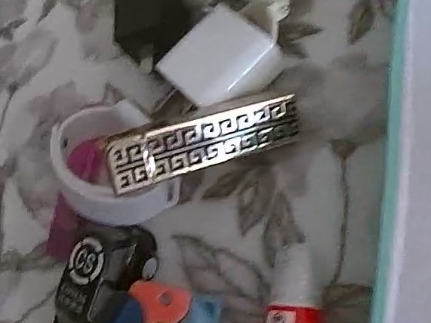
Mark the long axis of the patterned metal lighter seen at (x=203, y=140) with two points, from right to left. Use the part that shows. (x=299, y=111) and (x=107, y=170)
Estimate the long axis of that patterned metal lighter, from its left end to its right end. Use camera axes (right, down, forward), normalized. [0.92, -0.30, 0.26]
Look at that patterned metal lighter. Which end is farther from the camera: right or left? the right end
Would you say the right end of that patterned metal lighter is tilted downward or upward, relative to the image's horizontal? upward
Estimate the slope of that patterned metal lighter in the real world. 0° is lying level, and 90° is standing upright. 27°
